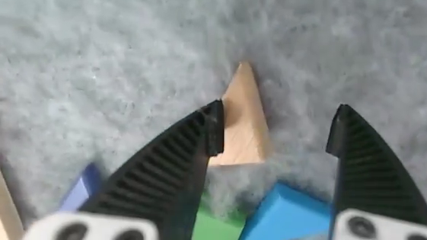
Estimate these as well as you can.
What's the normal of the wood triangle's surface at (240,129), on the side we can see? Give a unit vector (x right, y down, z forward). (-0.62, 0.24, -0.75)
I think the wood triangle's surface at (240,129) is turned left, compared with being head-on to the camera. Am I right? Yes.
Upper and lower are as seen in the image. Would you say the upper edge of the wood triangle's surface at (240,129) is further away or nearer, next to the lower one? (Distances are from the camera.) Nearer.
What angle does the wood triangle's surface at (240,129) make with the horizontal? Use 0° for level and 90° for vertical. 35 degrees.
